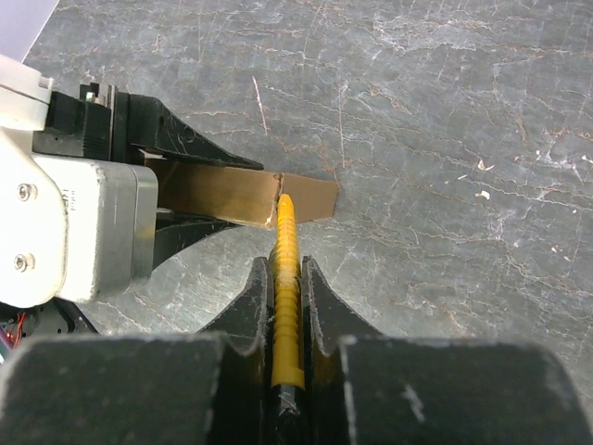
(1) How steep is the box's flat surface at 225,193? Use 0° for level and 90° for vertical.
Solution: 5 degrees
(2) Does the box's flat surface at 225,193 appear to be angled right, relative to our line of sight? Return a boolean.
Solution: False
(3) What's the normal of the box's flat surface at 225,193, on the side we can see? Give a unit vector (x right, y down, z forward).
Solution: [-0.35, -0.05, -0.94]
